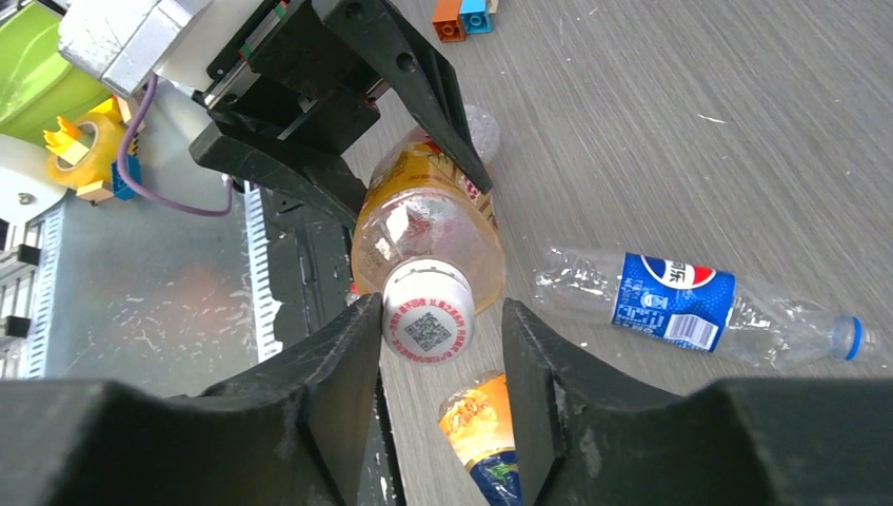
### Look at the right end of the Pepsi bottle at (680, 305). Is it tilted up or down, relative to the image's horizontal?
down

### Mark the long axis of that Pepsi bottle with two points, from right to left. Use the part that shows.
(875, 352) and (537, 271)

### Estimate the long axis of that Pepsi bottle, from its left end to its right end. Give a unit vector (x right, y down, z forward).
x=0.93, y=0.22, z=-0.31

